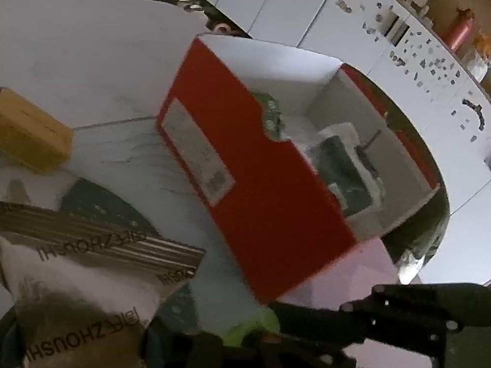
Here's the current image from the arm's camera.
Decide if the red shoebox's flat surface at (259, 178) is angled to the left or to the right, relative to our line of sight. Left.
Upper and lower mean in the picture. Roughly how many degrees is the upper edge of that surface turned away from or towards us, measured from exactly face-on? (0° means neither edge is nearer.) 10 deg towards.
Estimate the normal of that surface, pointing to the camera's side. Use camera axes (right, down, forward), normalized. x=-0.66, y=0.15, z=-0.74
